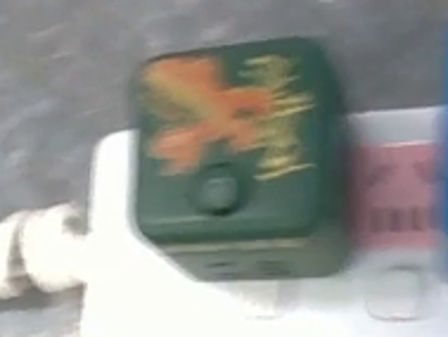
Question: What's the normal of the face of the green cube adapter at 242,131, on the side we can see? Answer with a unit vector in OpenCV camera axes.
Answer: [-0.24, -0.30, -0.92]

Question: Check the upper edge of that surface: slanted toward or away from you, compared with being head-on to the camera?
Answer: Away from me.

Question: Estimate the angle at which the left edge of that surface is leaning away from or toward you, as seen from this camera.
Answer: Away from me by 14°.

